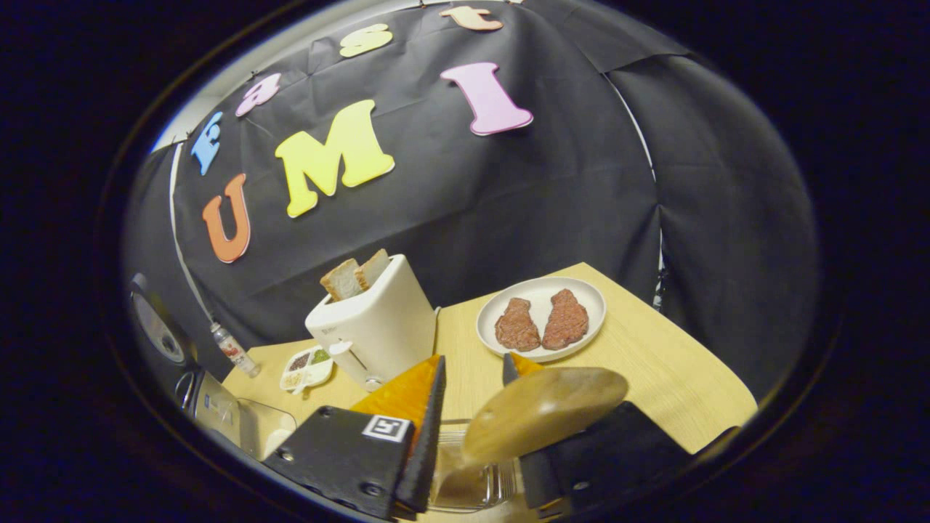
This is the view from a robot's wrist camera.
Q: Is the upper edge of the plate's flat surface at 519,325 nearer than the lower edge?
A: no
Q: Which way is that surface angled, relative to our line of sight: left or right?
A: left
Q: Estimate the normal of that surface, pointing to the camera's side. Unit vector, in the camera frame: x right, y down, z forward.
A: (-0.33, -0.89, -0.32)
